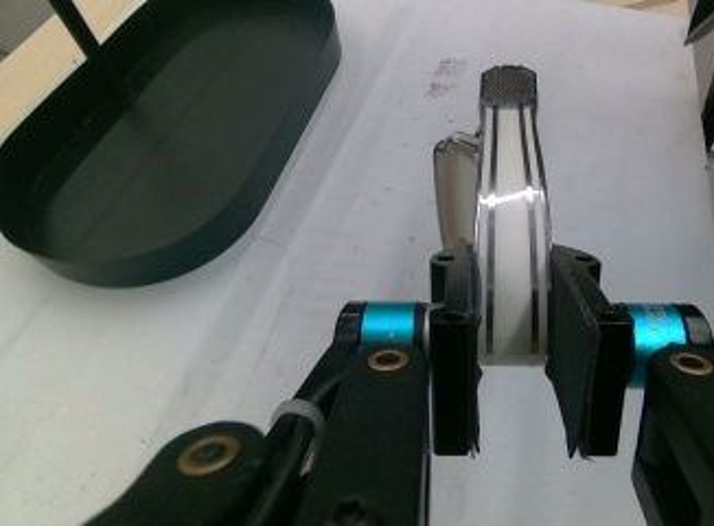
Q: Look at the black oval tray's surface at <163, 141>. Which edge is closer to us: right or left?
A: right
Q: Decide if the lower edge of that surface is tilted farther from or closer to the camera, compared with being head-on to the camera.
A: closer
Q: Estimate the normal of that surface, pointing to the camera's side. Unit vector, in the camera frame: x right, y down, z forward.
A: x=-0.13, y=-0.50, z=-0.86
